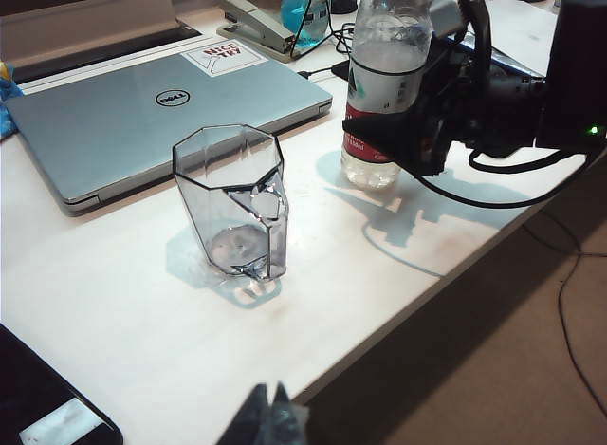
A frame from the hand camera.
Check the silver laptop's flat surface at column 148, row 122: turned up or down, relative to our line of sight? Up.
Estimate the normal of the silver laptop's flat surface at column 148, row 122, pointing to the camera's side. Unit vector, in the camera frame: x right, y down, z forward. x=0.01, y=-0.71, z=-0.70
